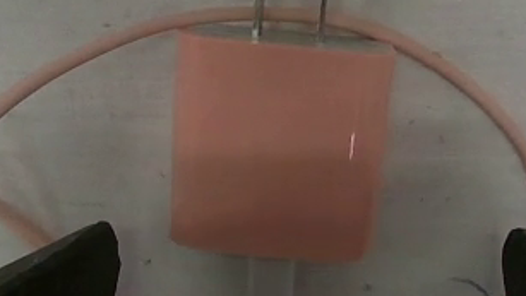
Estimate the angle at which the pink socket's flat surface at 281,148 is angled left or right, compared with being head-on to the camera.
4 deg left
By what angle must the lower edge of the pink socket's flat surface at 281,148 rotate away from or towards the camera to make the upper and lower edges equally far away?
turn it 16 deg towards the camera
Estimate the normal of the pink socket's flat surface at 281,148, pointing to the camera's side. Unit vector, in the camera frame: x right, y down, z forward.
[-0.09, 0.27, -0.96]
